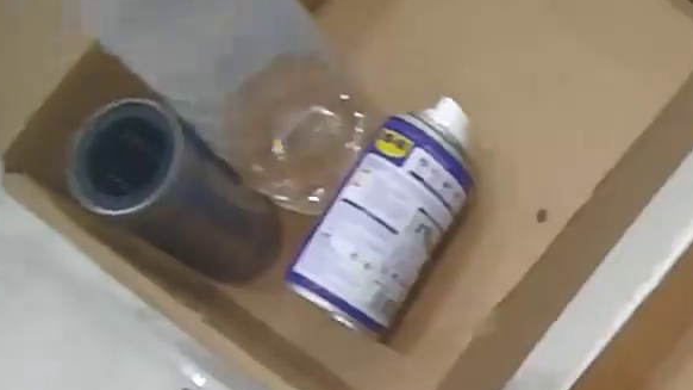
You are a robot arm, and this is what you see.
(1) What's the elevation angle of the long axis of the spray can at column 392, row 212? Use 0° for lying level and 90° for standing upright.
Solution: 3°.
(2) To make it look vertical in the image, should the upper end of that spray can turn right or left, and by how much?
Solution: Turn it left by 27°.
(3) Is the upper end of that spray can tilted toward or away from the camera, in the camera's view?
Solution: Away from the camera.
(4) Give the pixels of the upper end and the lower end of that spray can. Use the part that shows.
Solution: column 452, row 100 and column 338, row 321
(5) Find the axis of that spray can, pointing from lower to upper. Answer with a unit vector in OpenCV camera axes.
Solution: [0.50, -0.85, 0.18]
